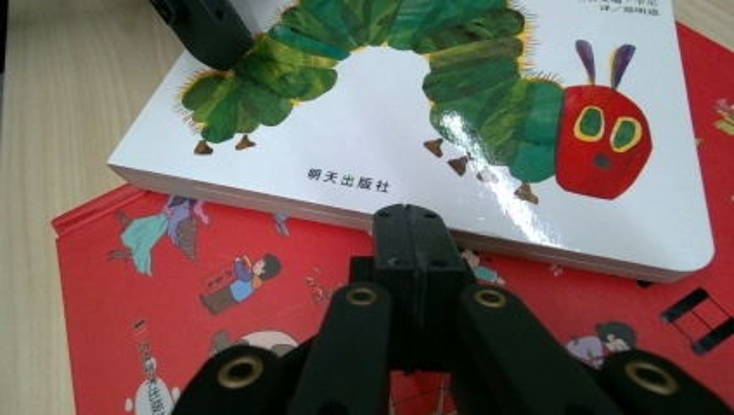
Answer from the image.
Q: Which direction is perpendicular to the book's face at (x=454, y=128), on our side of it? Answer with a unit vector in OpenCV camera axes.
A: x=-0.09, y=-0.46, z=-0.88
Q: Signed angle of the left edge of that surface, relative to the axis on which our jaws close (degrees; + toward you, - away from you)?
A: -5
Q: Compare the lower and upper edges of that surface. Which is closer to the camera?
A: Lower
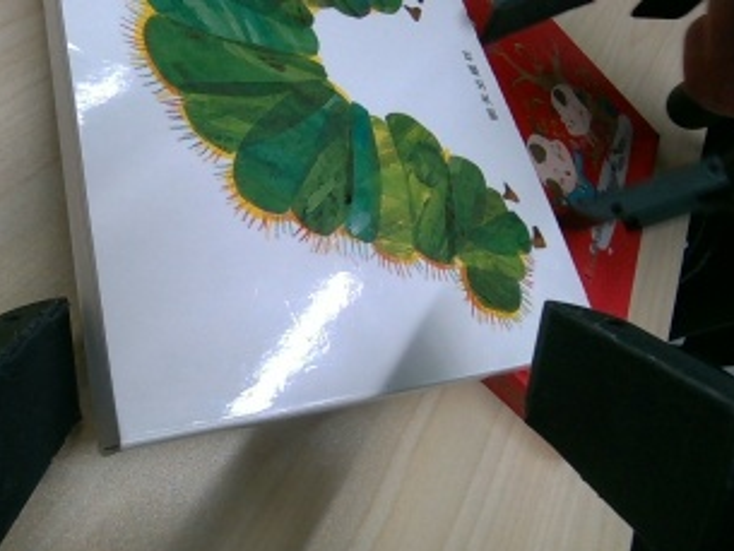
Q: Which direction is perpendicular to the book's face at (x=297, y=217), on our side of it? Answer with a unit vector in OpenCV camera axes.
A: x=0.57, y=-0.33, z=-0.75
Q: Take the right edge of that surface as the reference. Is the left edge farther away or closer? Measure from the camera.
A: Closer
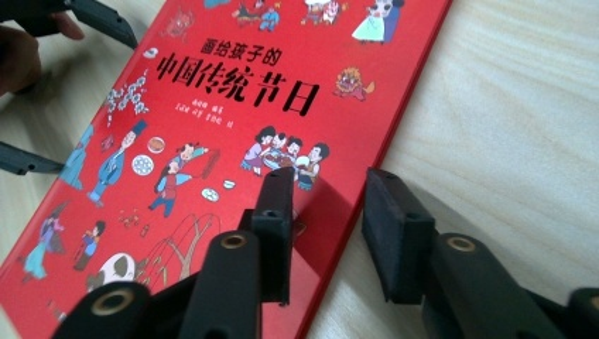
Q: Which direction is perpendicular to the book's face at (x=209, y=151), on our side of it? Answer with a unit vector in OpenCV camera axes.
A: x=-0.36, y=-0.33, z=-0.87
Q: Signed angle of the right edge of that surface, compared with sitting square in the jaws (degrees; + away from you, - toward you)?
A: -22
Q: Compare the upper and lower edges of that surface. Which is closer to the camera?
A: Lower
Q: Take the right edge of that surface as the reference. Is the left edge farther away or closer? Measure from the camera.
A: Farther away
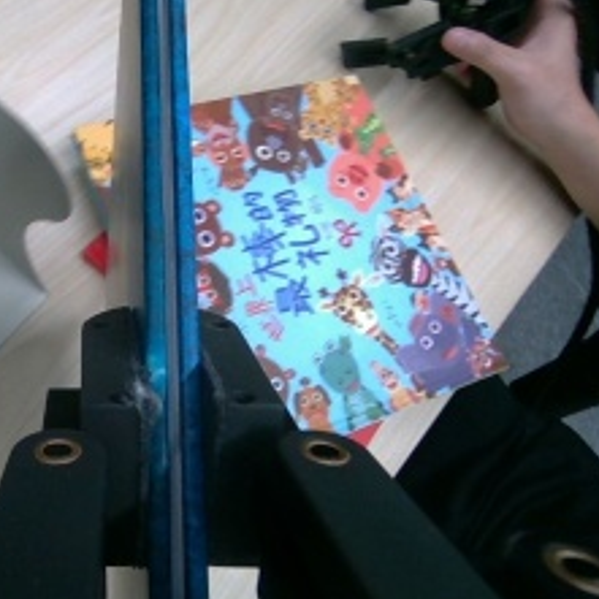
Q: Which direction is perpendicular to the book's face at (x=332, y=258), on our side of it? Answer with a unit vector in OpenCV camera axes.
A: x=0.48, y=-0.32, z=-0.81
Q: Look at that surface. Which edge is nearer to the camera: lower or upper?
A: Lower
